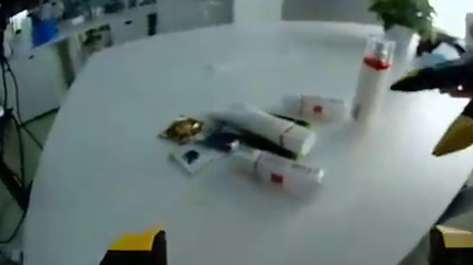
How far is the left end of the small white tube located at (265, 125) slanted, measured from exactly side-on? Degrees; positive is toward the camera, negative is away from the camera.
-35
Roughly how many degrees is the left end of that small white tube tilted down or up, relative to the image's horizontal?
22 degrees up
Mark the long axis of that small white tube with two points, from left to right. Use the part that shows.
(216, 106) and (314, 145)
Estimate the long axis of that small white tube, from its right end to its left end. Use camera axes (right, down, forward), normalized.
x=-0.71, y=-0.33, z=0.62
